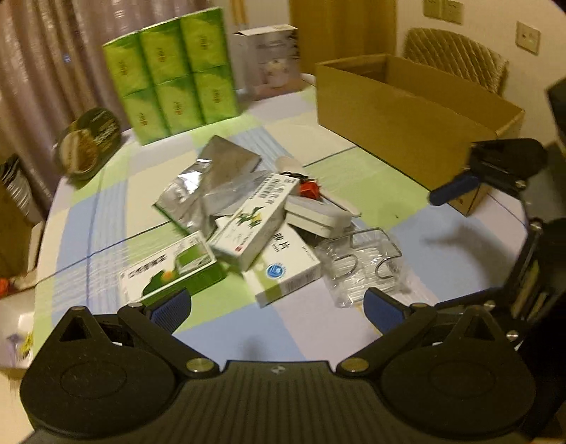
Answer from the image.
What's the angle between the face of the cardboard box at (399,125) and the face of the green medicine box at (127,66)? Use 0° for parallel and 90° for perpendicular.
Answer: 74 degrees
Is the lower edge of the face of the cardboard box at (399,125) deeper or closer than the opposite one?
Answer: deeper
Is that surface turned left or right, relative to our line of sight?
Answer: left
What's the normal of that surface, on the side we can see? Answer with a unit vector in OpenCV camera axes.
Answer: (-0.83, 0.47, -0.28)
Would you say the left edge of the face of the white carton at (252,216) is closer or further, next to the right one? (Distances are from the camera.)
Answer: further
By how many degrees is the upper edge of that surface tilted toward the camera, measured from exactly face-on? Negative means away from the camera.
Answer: -47
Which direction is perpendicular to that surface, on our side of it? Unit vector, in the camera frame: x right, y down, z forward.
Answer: (-0.09, -0.70, -0.71)
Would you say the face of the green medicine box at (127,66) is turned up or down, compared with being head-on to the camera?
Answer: down
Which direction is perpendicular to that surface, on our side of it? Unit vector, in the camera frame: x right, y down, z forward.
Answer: (0.30, 0.70, -0.65)
